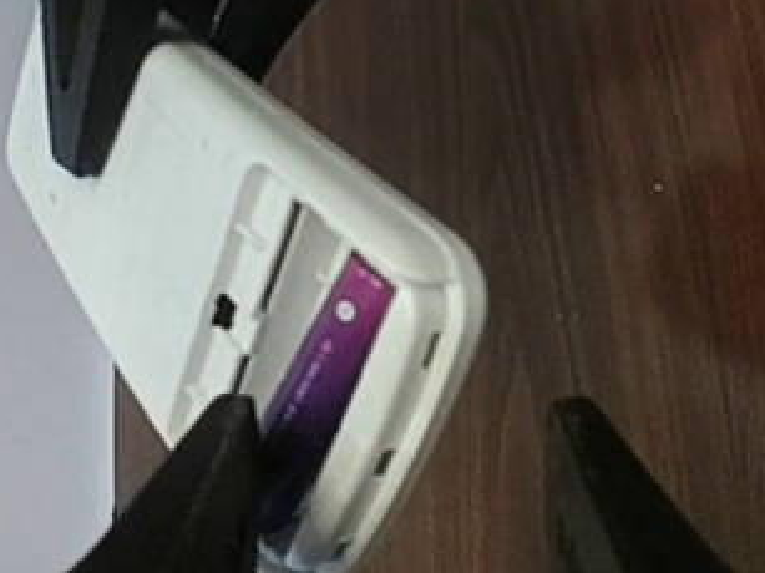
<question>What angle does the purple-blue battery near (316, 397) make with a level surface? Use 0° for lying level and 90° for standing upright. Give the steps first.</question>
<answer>Ends: upper (371, 260); lower (259, 533)
Axis, lower to upper (right, down, forward): (0.34, -0.85, -0.40)
Up: (-0.77, -0.06, -0.64)
Result: 2°</answer>
